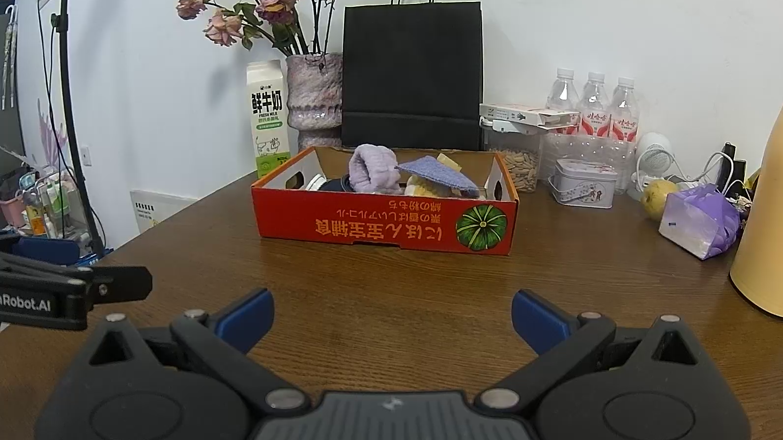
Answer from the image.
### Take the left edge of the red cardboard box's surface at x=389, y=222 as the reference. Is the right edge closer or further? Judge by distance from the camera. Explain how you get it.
Normal (right, down, forward): x=-0.17, y=0.46, z=-0.87
Result: Closer.

